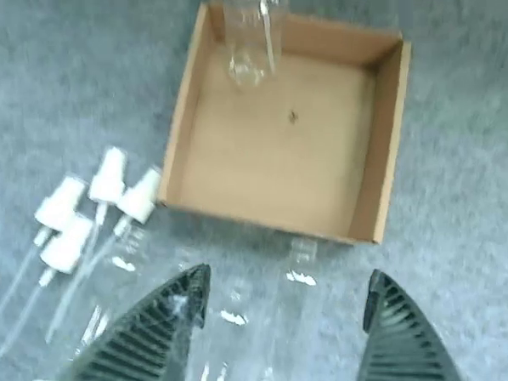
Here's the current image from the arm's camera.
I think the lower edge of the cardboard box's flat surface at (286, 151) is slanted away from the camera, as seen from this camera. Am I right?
no
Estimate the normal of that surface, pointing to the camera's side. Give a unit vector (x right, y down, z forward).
(0.04, -0.17, -0.98)
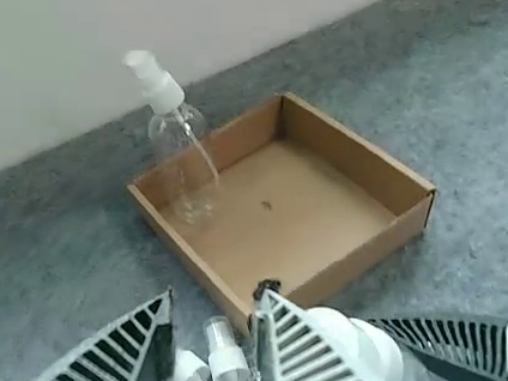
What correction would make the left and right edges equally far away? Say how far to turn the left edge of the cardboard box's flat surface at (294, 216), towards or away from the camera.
turn it 4° towards the camera
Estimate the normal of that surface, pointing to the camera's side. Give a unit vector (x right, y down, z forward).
(-0.12, -0.67, -0.73)
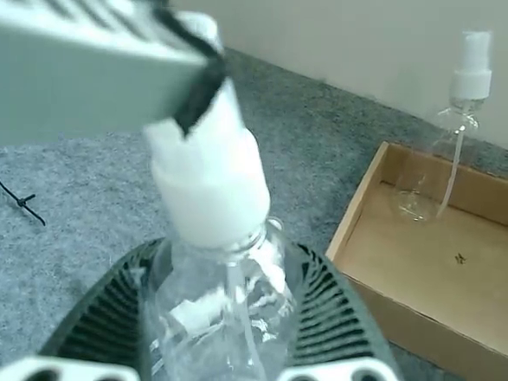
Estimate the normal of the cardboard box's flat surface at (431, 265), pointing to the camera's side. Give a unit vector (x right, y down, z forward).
(0.07, -0.73, -0.68)
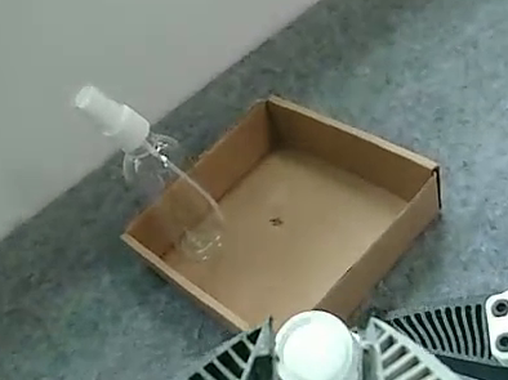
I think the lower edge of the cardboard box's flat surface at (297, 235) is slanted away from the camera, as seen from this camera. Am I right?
no
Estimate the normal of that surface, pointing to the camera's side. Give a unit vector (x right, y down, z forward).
(-0.32, -0.63, -0.71)
